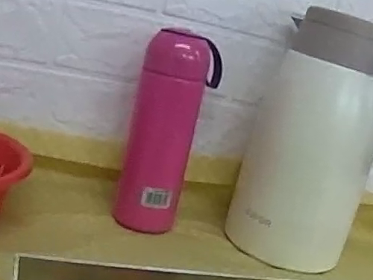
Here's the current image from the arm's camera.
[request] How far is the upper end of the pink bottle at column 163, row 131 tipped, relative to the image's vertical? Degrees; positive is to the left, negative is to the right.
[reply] -14
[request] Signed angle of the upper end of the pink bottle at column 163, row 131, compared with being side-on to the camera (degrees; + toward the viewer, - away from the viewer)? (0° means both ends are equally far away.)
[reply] 10
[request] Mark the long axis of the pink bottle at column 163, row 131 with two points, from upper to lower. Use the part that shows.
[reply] column 187, row 31 and column 139, row 231
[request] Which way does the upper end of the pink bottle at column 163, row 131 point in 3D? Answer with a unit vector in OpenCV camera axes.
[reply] [0.24, -0.96, -0.16]
